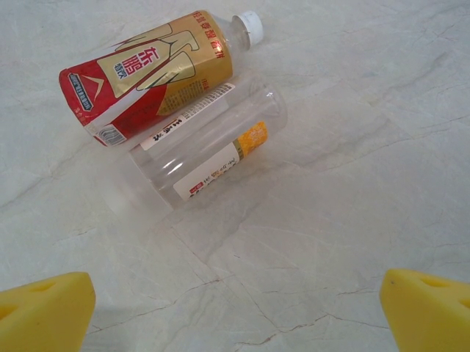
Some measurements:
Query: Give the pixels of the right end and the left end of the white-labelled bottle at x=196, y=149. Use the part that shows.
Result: x=275, y=87 and x=115, y=214
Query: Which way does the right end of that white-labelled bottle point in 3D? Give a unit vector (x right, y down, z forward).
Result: x=0.75, y=-0.63, z=0.18
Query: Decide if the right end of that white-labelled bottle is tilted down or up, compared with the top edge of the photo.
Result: Up
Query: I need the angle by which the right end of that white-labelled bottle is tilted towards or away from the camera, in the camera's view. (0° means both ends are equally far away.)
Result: Away by 8 degrees
